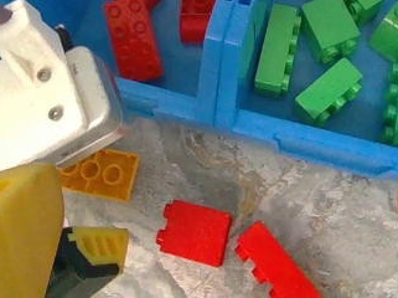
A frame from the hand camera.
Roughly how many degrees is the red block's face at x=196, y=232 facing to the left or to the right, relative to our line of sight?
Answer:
7 deg left
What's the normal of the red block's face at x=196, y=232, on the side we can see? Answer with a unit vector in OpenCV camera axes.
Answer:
(-0.12, -0.19, -0.97)
